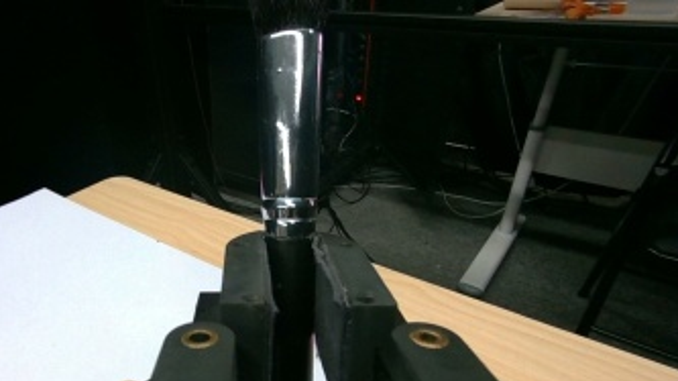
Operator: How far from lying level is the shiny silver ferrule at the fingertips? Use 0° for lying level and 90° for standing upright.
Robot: 70°.
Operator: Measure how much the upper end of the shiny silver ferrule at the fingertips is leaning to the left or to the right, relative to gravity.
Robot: To the left by 2°.
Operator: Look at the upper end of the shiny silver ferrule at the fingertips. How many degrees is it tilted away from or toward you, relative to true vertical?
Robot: Away from me by 20°.
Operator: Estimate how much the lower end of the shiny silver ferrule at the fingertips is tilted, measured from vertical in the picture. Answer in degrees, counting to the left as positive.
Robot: 1
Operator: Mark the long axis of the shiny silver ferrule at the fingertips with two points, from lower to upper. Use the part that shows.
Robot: (289,237) and (291,30)
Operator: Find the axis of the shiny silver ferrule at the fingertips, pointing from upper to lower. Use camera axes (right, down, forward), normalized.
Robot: [-0.03, 0.99, 0.13]
